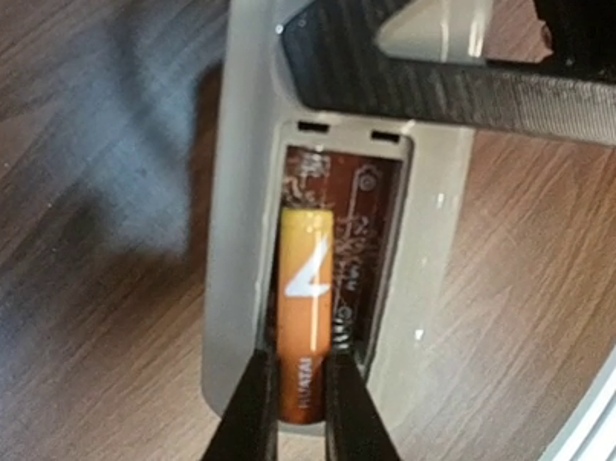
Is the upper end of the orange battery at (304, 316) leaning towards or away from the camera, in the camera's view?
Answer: towards
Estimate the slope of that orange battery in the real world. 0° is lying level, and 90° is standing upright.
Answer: 6 deg
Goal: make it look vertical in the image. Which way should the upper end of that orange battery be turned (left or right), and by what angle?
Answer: turn it left by 2 deg
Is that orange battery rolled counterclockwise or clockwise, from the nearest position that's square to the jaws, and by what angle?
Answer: clockwise by 1 deg
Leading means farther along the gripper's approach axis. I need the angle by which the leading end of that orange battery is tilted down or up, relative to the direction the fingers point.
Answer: up by 59 deg
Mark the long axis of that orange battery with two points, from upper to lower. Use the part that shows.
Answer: (306, 209) and (300, 423)
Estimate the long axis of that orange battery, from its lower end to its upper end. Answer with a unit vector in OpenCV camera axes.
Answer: x=0.02, y=-0.99, z=-0.12
